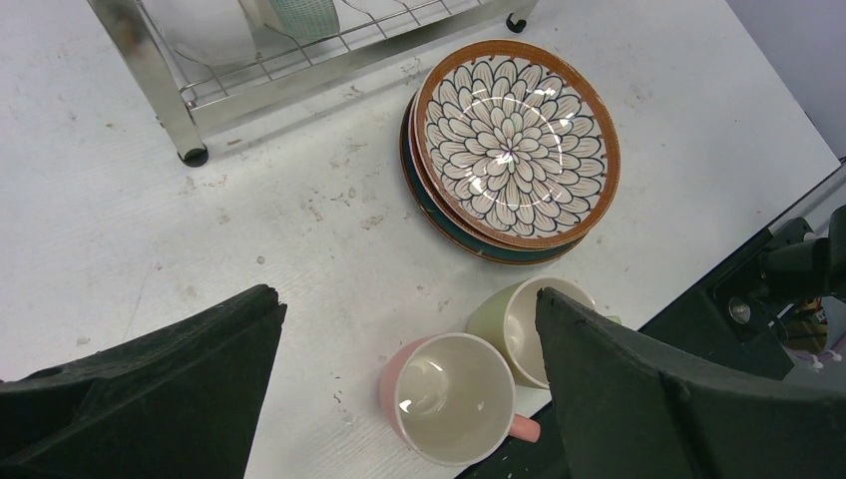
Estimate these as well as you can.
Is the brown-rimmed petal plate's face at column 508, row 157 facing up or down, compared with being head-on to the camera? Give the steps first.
Normal (right, down, forward): x=0.26, y=-0.26, z=-0.93
Result: up
